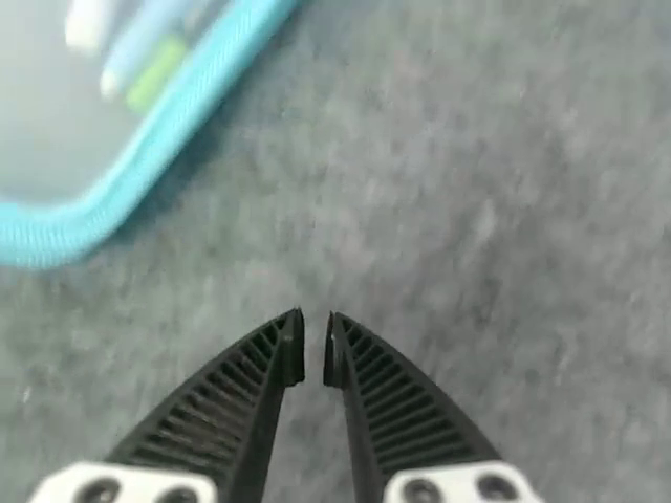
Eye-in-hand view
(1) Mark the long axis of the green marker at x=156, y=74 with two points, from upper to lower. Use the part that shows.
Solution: x=181, y=37 and x=132, y=110
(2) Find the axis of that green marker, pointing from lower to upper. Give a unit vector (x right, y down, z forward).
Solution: [0.41, -0.87, 0.27]
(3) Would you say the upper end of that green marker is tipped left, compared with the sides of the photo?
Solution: No
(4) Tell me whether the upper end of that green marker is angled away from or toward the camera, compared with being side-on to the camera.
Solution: Away from the camera
